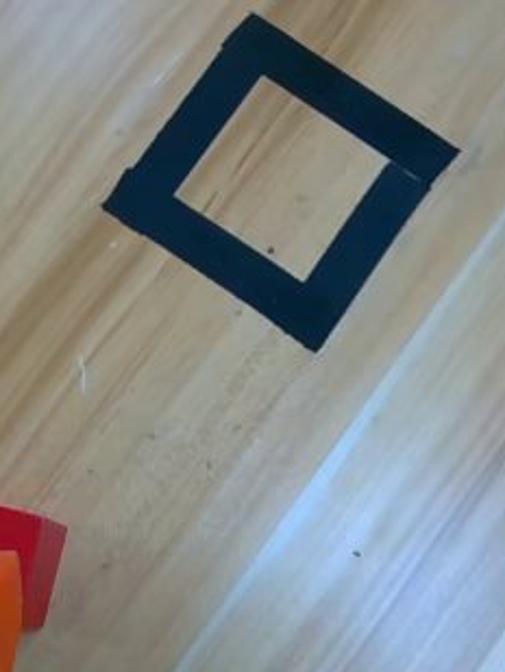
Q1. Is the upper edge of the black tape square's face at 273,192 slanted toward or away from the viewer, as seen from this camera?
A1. Away.

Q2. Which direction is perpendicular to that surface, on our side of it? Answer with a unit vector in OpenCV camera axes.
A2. x=0.02, y=-0.31, z=-0.95

